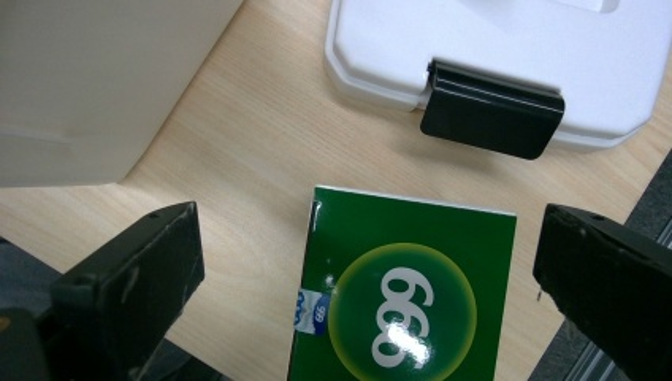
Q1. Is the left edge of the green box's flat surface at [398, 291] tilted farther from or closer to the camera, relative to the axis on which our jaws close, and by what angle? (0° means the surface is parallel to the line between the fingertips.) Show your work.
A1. Normal (right, down, forward): x=0.02, y=0.00, z=-1.00
Line between the fingertips: x=1.00, y=0.01, z=0.01
Result: 1 degree closer to the camera

